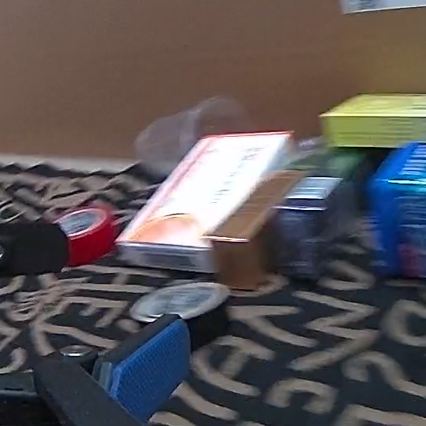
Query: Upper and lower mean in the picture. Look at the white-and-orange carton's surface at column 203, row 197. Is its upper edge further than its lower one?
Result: Yes
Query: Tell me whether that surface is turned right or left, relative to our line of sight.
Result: Left
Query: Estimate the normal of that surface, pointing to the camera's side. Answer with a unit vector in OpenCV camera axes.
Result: [-0.34, -0.78, -0.53]
